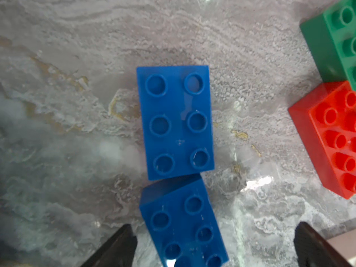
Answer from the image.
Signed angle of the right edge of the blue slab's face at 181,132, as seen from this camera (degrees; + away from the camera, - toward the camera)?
5

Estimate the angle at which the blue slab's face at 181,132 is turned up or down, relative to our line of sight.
9° down.

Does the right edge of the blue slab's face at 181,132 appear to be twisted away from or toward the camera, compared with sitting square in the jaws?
Away from the camera.

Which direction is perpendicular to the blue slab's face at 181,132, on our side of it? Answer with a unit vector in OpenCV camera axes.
[0.07, 0.16, -0.98]

